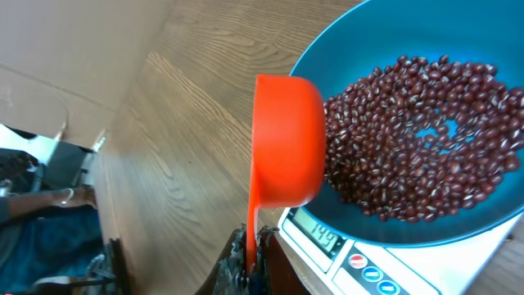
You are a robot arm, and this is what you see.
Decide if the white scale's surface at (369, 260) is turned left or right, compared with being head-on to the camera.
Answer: Left.
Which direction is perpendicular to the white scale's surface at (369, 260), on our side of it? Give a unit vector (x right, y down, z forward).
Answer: [-0.71, -0.20, -0.68]
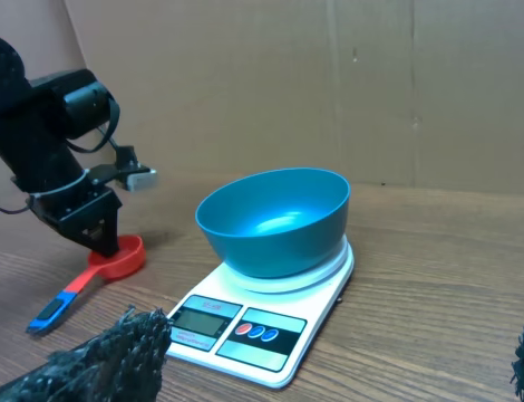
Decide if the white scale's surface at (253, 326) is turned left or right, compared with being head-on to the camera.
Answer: Left.
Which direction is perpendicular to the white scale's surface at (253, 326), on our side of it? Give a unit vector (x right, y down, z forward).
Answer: [-0.24, -0.85, -0.47]
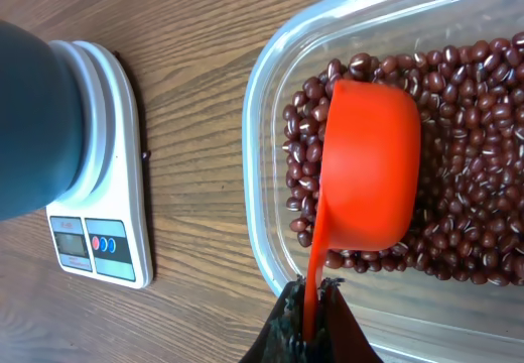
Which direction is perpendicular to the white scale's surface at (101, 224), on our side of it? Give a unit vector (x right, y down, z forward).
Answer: [-0.63, 0.17, -0.76]
